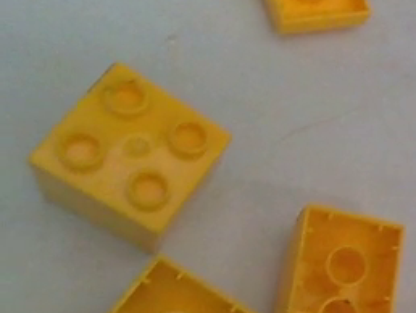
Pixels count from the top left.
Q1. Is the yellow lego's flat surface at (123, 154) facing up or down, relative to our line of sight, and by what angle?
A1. Up by 14 degrees

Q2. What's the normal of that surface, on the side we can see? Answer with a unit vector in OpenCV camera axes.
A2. (0.11, -0.24, -0.96)

